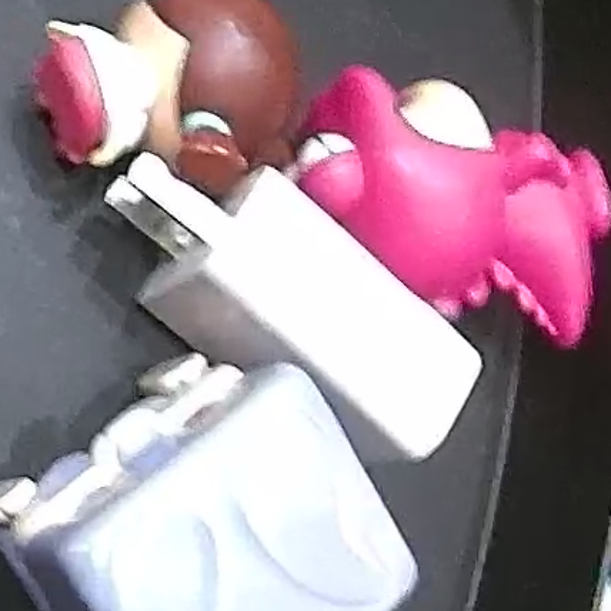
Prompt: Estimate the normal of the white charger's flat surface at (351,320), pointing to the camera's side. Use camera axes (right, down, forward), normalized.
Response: x=0.43, y=-0.16, z=-0.89

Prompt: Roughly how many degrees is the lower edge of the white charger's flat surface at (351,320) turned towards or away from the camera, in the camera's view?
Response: 10° towards

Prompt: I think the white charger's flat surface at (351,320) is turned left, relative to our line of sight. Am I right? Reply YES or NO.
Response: NO

